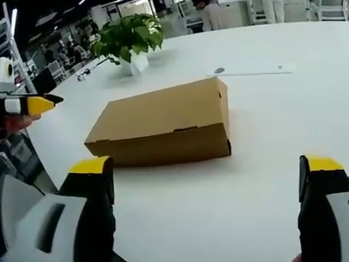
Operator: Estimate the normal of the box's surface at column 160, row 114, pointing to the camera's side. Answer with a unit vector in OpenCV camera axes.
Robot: (-0.36, -0.69, -0.63)
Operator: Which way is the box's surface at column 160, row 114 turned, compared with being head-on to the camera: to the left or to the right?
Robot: To the left.
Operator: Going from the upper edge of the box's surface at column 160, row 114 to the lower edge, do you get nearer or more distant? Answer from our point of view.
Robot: Nearer.
